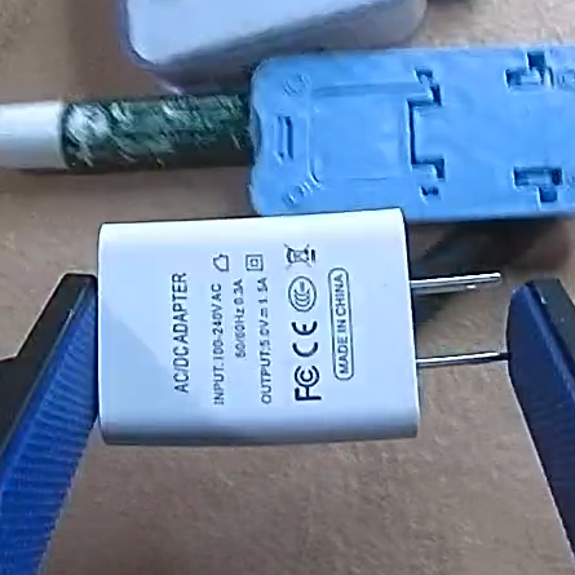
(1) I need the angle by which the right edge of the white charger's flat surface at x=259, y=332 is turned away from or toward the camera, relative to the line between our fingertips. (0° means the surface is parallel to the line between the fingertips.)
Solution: Toward by 5 deg
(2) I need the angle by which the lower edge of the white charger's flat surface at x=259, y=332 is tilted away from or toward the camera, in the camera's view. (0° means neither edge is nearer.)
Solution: Toward by 7 deg
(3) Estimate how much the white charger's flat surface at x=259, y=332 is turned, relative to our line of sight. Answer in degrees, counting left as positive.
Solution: 8
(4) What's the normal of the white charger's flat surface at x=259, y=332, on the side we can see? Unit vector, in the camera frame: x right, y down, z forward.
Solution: x=-0.10, y=-0.18, z=-0.98
